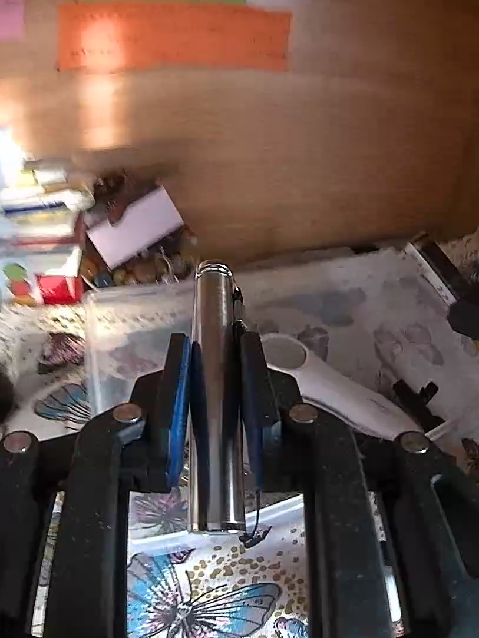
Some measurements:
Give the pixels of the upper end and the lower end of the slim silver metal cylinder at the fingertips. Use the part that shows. (213, 261) and (219, 533)
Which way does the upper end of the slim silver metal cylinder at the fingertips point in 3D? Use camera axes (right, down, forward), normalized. [-0.07, -0.75, 0.66]
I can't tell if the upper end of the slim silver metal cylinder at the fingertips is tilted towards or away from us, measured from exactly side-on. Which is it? Away.
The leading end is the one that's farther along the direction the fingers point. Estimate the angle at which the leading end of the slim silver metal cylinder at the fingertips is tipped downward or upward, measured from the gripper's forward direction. Up by 23 degrees.
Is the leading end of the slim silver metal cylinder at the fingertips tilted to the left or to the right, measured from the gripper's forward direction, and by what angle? Left by 1 degree.
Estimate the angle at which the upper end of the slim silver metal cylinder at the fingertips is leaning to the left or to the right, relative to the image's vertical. Left by 1 degree.
